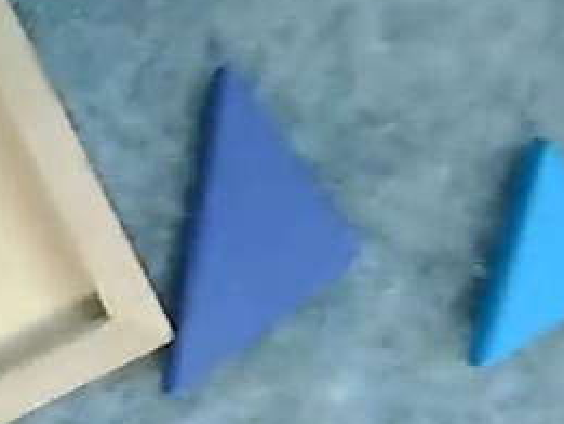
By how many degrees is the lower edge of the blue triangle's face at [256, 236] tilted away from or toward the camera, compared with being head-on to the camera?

away by 6°

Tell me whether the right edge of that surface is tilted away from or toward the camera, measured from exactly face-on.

away

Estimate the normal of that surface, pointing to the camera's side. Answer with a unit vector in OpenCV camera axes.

x=0.30, y=0.07, z=-0.95

